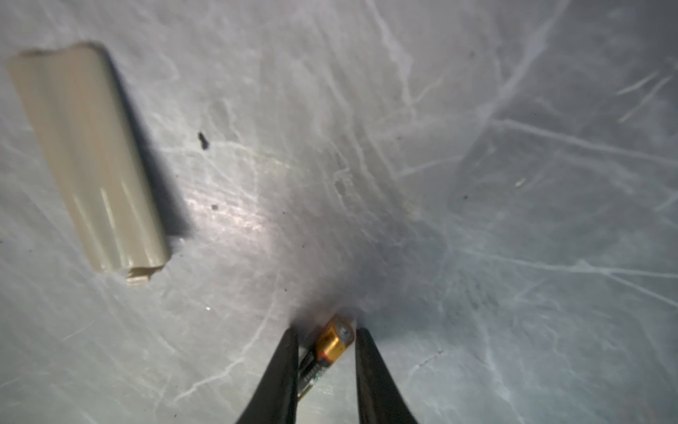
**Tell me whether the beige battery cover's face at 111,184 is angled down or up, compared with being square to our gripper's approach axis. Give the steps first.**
Normal (right, down, forward): [0.08, 0.27, -0.96]
Fingers: [-0.04, -0.47, 0.88]
Result: Up.

